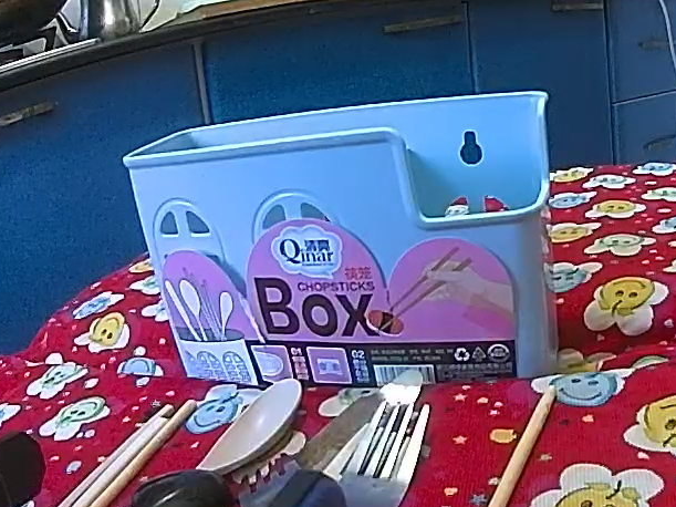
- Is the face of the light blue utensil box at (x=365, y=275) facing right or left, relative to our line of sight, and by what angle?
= Left by 17°.
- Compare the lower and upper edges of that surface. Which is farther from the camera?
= The lower edge.
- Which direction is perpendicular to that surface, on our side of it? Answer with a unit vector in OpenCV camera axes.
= [-0.31, 0.37, -0.88]
